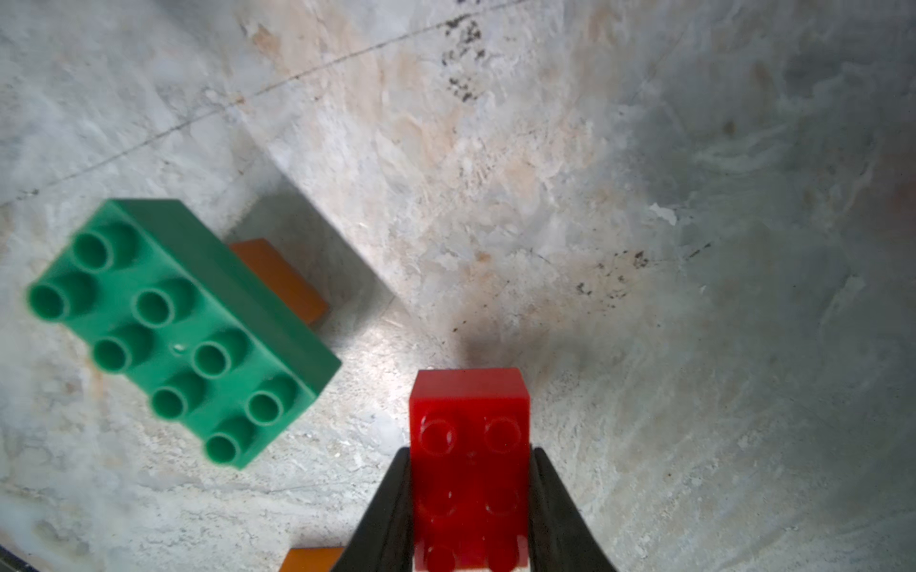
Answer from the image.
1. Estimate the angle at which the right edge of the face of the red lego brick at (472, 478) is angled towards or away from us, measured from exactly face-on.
away from us by 2°
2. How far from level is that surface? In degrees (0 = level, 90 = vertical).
10°
